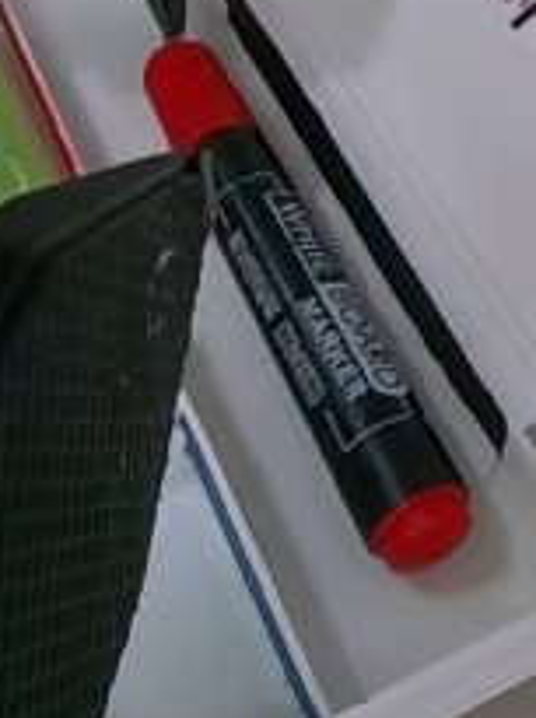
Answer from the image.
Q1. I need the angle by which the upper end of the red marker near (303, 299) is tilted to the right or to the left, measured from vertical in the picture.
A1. 27 degrees left

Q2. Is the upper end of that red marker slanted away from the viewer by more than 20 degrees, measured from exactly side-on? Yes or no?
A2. yes

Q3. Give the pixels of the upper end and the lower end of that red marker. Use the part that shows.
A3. (169, 42) and (439, 561)

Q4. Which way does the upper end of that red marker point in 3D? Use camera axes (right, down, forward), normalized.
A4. (-0.37, -0.75, 0.54)

